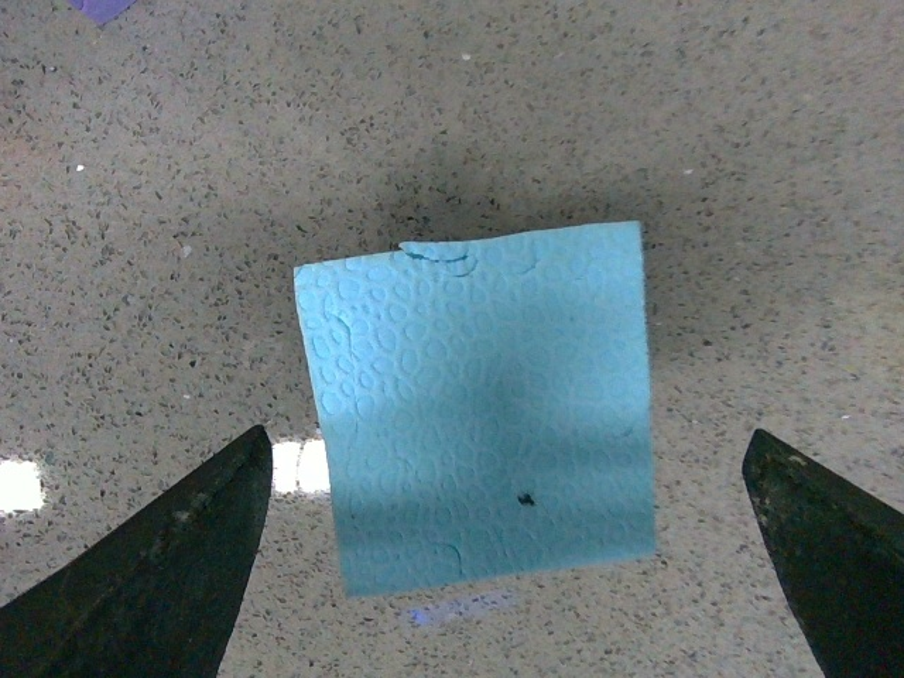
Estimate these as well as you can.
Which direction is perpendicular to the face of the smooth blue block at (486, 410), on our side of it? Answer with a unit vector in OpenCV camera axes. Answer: (0.05, 0.04, -1.00)
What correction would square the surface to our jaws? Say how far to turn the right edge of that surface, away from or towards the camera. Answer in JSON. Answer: {"turn": "towards", "degrees": 2}
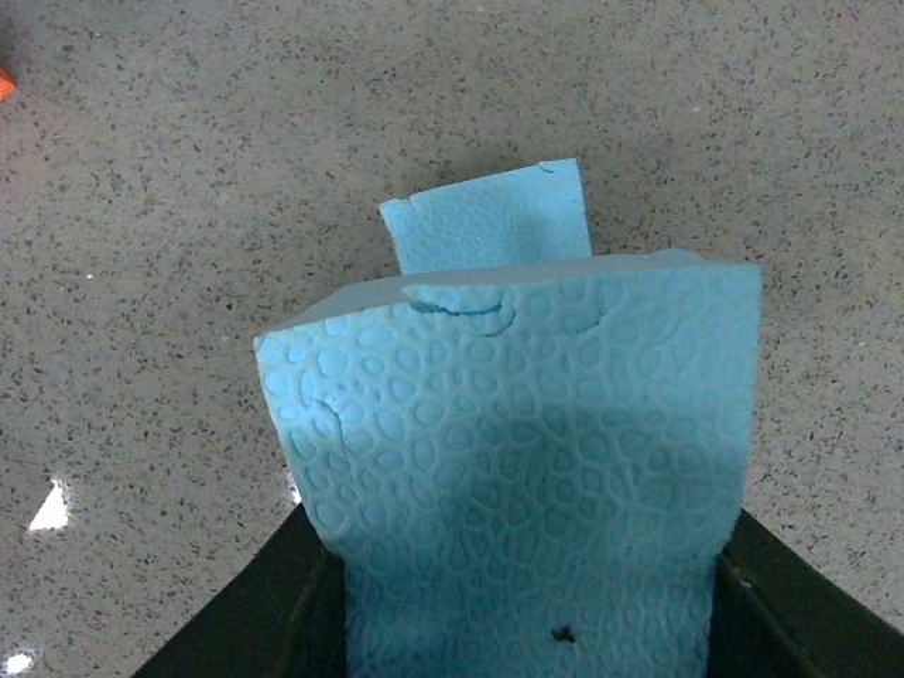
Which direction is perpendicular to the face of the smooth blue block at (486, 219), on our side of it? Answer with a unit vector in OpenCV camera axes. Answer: (0.04, -0.07, -1.00)
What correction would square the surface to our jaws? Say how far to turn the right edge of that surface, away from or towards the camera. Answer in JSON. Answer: {"turn": "towards", "degrees": 1}
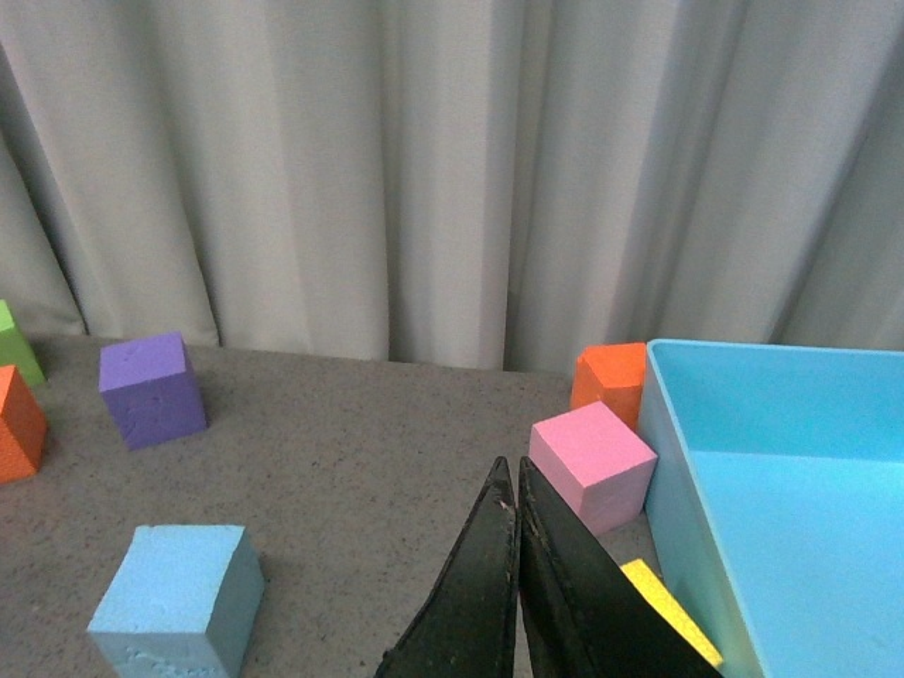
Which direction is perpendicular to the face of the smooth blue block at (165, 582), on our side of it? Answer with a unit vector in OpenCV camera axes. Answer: (0.03, -0.83, -0.56)
